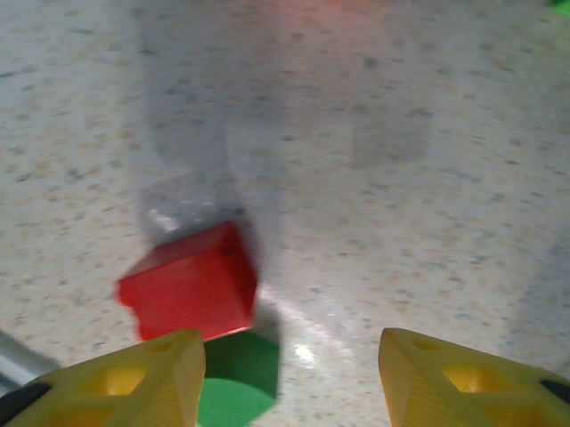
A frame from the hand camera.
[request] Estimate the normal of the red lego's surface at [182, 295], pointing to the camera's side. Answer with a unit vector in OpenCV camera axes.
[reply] x=-0.05, y=0.23, z=-0.97
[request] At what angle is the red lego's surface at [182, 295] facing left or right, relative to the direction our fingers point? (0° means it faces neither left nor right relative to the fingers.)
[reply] Left by 2°.
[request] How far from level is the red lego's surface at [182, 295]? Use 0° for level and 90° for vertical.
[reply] 2°.
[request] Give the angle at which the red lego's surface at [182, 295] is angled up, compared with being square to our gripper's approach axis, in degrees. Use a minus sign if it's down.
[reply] 12
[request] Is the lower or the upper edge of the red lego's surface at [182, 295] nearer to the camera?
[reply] The upper edge.
